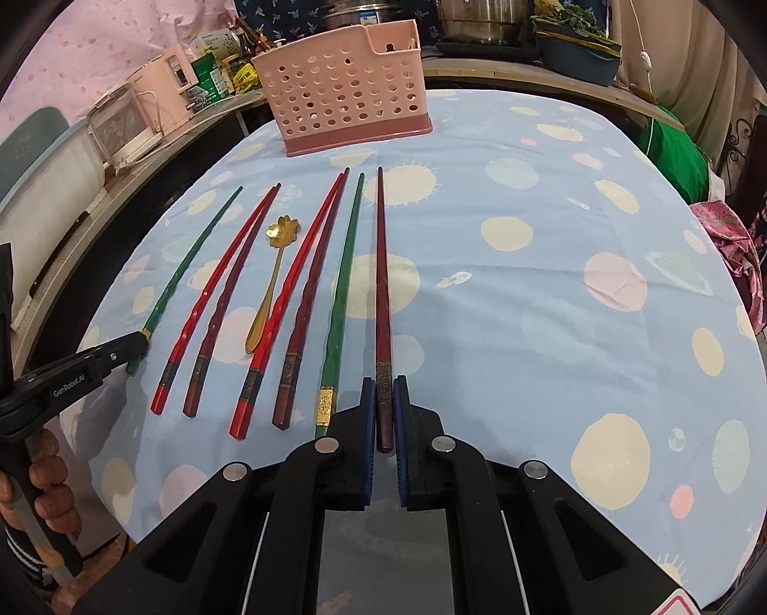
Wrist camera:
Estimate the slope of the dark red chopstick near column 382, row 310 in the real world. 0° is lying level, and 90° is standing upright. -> 3°
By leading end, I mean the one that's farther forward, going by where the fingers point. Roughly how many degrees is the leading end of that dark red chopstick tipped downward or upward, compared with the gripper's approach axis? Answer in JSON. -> {"direction": "up", "degrees": 38}
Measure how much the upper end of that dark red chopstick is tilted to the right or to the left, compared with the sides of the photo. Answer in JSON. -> {"direction": "left", "degrees": 1}
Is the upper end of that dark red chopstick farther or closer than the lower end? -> Farther
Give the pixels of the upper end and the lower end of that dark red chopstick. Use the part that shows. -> column 379, row 167 and column 386, row 453
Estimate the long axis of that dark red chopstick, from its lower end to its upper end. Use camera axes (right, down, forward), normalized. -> [-0.02, -0.78, 0.63]
